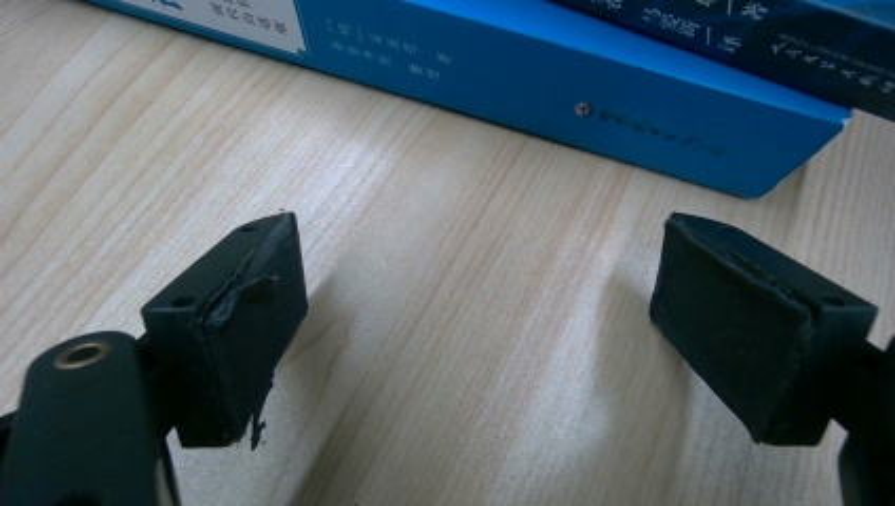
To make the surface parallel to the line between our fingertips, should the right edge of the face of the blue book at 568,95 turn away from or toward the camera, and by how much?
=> Turn it away from the camera by 20°.
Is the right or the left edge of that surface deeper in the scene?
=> The left edge.
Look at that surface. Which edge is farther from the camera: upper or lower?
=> The lower edge.
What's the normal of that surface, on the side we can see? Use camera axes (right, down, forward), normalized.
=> [-0.34, 0.83, -0.44]
